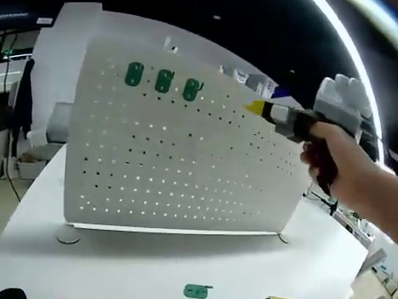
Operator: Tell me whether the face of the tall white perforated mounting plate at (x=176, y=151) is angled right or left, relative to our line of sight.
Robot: Right.
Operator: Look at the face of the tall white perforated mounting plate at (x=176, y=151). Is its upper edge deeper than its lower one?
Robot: Nope.
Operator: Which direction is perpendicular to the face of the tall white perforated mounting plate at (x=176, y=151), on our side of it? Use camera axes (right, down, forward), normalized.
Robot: x=0.42, y=0.26, z=-0.87
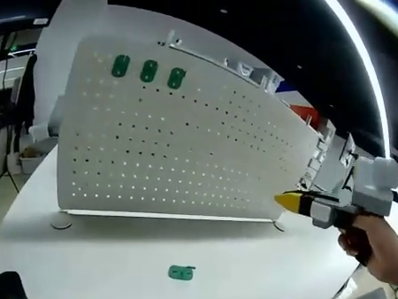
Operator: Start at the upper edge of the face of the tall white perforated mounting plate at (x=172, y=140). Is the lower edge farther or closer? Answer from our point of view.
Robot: Farther.
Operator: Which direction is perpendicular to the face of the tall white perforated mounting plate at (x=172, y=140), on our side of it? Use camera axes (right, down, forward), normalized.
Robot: x=0.40, y=0.30, z=-0.87
